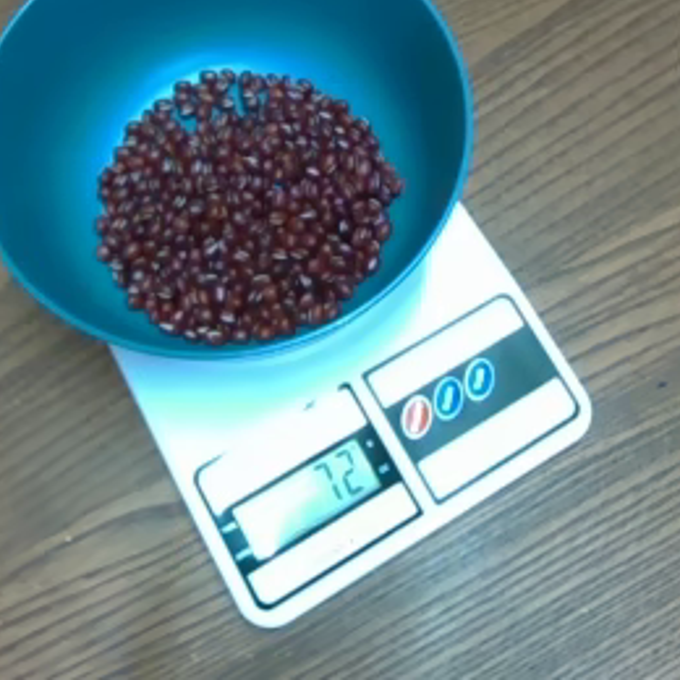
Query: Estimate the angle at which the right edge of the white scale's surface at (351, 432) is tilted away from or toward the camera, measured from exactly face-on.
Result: Away by 3°.
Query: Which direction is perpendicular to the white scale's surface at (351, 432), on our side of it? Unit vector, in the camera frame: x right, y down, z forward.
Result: x=0.04, y=-0.16, z=-0.99
